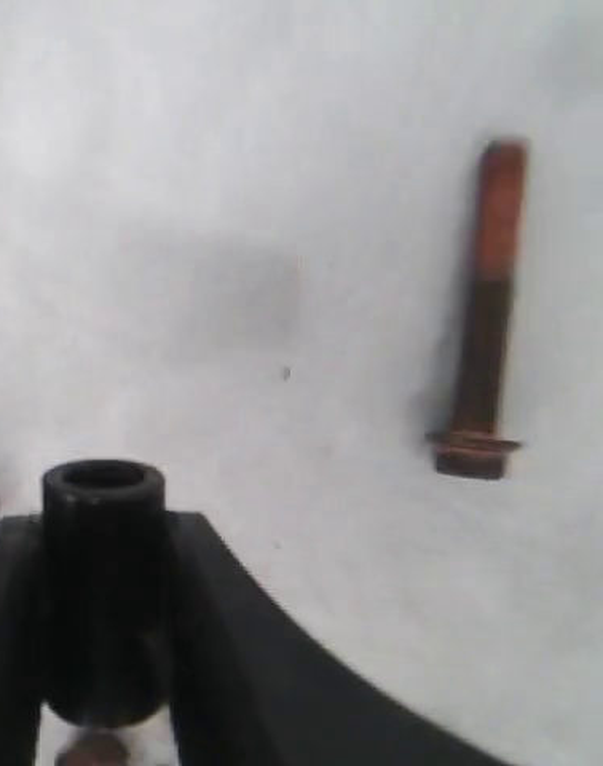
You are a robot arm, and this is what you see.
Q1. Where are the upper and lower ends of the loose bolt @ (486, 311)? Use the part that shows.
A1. (506, 139) and (468, 478)

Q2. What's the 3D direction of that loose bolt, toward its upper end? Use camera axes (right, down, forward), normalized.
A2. (0.10, -0.99, -0.07)

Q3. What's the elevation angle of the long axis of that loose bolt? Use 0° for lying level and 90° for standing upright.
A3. 3 degrees.

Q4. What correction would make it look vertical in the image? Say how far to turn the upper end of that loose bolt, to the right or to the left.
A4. Turn it 6 degrees to the left.

